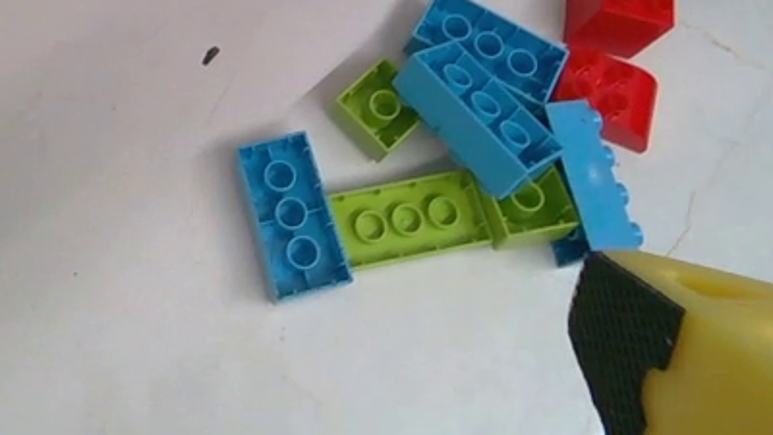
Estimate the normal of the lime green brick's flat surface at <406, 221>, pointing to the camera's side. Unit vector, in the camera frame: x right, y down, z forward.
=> (0.24, -0.17, -0.96)
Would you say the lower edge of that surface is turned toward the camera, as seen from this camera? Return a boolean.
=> true
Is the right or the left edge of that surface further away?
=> the right edge
